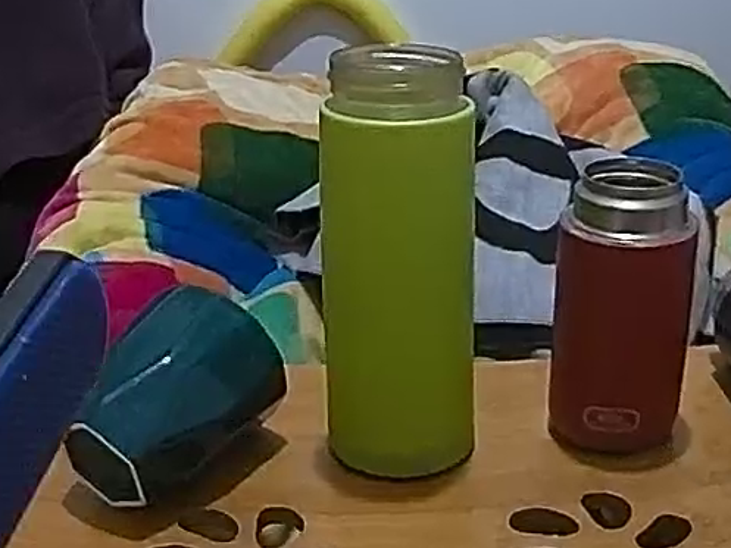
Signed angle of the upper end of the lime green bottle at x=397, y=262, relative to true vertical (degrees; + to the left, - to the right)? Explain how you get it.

Ends: upper x=398, y=44; lower x=399, y=478
Axis, lower to upper (right, down, forward): [-0.01, -0.91, -0.41]
Up: [-0.02, -0.91, -0.42]
Result: -1

